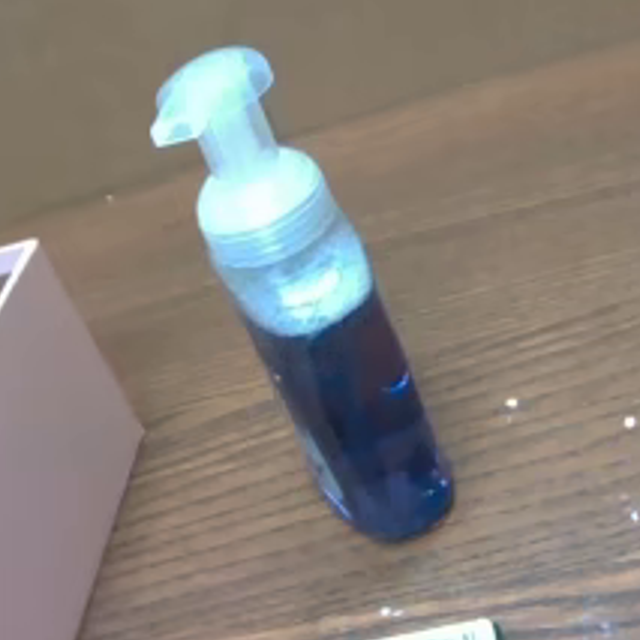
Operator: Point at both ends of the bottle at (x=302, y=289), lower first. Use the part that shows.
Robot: (x=413, y=536) and (x=198, y=57)
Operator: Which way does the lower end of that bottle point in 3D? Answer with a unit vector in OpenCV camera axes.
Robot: x=0.38, y=0.84, z=0.38
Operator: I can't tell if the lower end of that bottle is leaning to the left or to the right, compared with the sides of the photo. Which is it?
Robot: Right
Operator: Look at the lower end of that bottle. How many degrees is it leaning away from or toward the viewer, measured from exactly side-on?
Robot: Away by 22 deg
